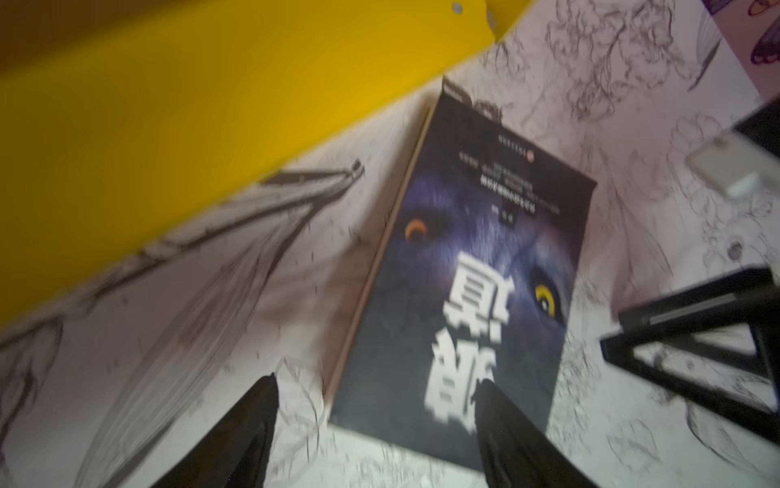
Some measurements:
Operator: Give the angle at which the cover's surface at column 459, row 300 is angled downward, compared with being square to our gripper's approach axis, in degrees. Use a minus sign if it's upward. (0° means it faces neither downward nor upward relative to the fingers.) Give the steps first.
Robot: Normal (right, down, forward): x=0.36, y=-0.22, z=-0.91
Fingers: x=-0.06, y=-0.46, z=0.88
Result: -41
